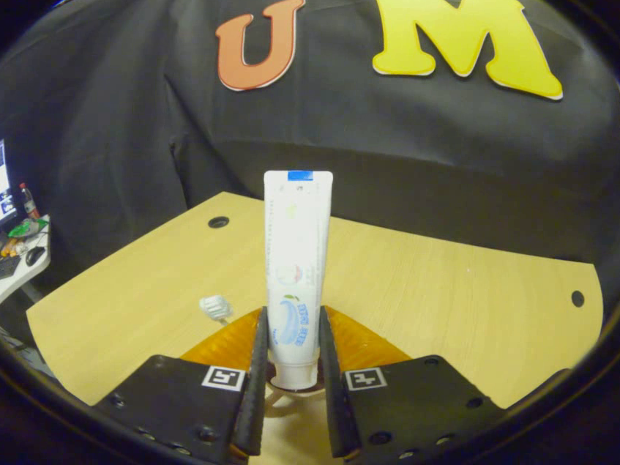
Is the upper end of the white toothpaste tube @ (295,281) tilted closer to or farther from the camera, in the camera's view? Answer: closer to the camera
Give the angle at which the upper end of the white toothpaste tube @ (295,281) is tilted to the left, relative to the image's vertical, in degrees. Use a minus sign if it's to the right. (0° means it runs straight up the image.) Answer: -1
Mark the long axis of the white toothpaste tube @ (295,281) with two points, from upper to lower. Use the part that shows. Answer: (299,170) and (293,389)
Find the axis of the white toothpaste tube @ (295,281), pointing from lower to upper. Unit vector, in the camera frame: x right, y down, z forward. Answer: x=0.03, y=-0.99, z=-0.15
